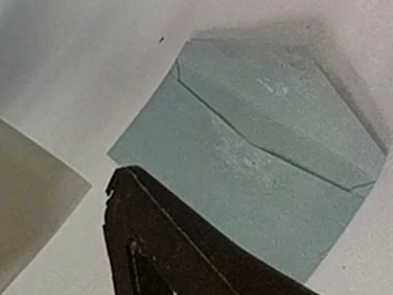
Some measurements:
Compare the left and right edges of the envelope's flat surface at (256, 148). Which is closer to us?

the right edge

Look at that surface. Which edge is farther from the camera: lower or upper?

the upper edge

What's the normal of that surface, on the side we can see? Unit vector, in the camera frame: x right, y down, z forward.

x=-0.30, y=-0.24, z=-0.92

